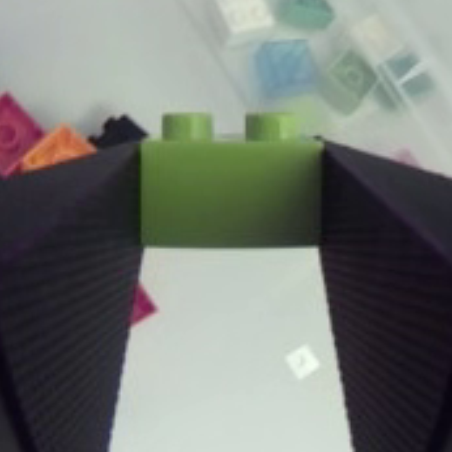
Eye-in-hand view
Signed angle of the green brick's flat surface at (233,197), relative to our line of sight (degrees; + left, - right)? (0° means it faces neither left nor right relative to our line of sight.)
0

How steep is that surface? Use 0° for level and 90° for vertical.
40 degrees.

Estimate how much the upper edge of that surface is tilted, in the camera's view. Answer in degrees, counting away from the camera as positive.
-19

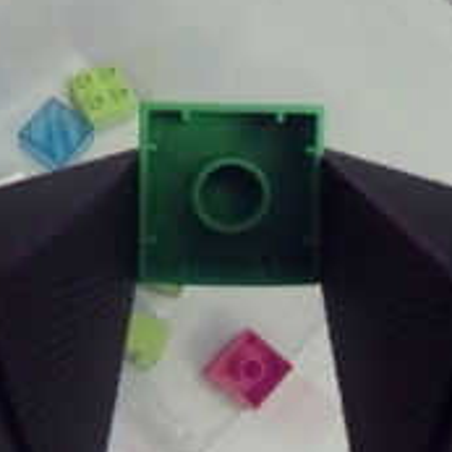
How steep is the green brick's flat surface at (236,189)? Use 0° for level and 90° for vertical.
33 degrees.

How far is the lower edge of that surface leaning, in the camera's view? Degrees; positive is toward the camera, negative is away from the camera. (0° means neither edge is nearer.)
-7

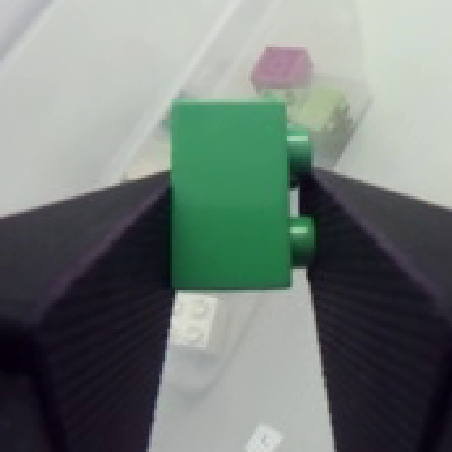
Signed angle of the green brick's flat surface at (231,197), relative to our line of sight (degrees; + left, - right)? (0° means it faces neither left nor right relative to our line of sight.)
1

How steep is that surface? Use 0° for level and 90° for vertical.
34 degrees.

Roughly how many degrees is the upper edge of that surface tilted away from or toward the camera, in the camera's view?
3 degrees away from the camera.

